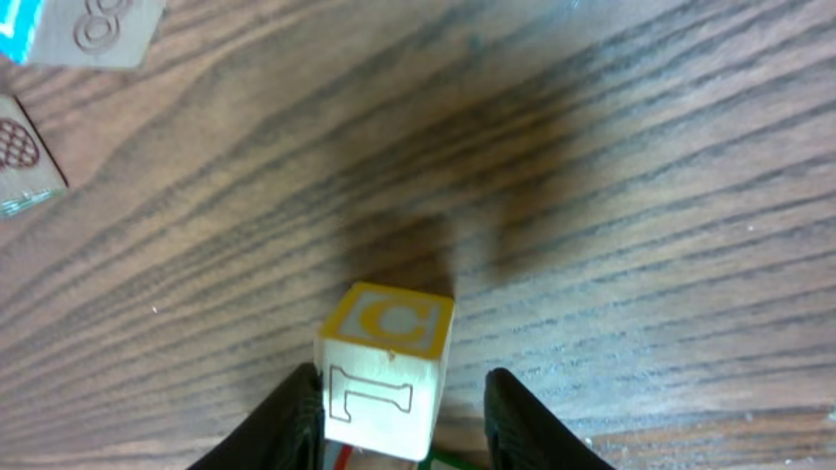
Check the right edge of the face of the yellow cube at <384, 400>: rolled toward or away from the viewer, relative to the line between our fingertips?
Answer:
Toward the viewer
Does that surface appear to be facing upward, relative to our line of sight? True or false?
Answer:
False
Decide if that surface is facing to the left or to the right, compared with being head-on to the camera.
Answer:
To the left
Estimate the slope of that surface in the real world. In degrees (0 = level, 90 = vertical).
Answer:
11 deg
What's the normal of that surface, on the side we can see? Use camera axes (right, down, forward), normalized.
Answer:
[-0.14, 0.15, -0.98]
